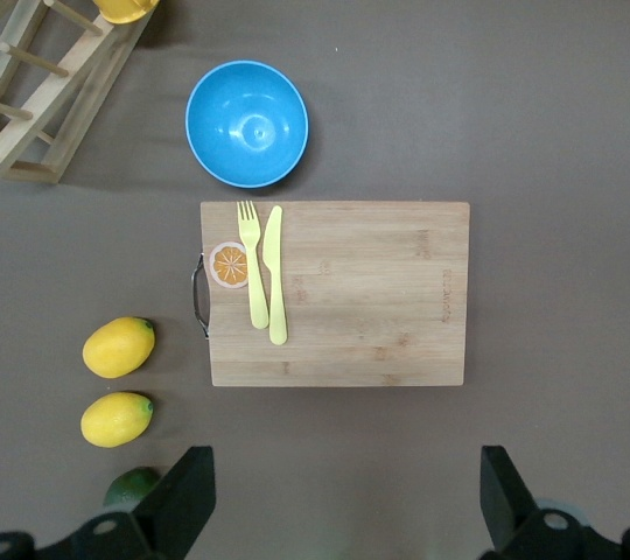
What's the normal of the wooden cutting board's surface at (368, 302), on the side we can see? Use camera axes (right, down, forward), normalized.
x=-0.11, y=0.16, z=-0.98
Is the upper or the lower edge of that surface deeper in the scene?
lower
